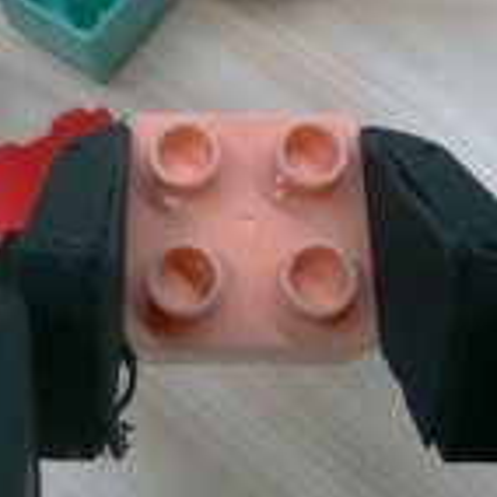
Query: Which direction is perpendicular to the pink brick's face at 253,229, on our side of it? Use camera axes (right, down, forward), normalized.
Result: (0.06, -0.32, -0.94)
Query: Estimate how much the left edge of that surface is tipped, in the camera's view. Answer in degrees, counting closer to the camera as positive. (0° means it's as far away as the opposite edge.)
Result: 4
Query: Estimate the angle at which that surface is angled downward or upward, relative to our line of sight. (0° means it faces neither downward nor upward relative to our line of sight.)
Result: 20° upward.
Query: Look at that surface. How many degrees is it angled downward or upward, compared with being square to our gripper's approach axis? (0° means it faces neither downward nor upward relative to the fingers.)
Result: 45° upward.
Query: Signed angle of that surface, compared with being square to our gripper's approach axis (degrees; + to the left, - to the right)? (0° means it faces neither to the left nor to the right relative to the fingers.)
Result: 2
